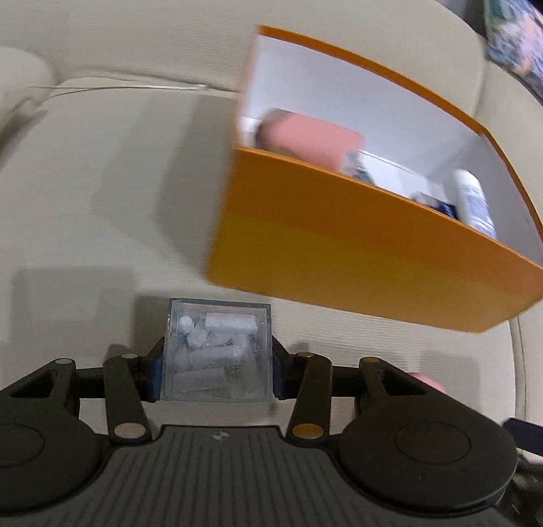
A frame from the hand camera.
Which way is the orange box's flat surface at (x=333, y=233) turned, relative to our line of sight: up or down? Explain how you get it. Normal (right, down, forward): x=-0.05, y=0.80, z=-0.60
Result: down
